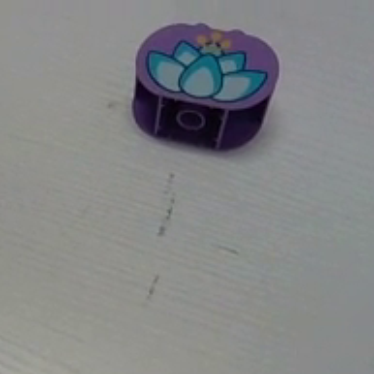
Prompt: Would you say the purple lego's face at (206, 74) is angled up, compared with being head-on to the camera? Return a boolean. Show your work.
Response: Normal (right, down, forward): [0.09, -0.52, -0.85]
Result: true

